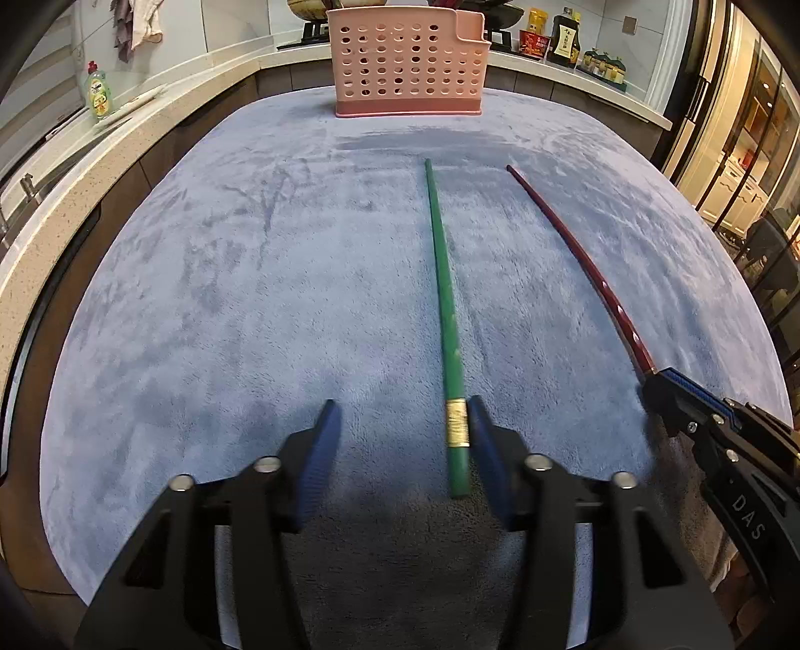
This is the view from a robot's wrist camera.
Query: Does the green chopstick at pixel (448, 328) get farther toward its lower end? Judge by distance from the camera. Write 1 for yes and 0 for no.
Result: 0
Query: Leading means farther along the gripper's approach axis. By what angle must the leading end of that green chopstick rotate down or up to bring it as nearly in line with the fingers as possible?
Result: turn it down by 41°
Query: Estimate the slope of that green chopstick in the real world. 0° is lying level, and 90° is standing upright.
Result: 1°
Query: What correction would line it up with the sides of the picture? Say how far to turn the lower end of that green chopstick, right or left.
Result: turn it left by 5°
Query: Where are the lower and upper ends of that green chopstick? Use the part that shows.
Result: (458, 497) and (428, 159)
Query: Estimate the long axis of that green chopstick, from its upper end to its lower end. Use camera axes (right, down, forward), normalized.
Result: (-0.01, 0.84, -0.55)
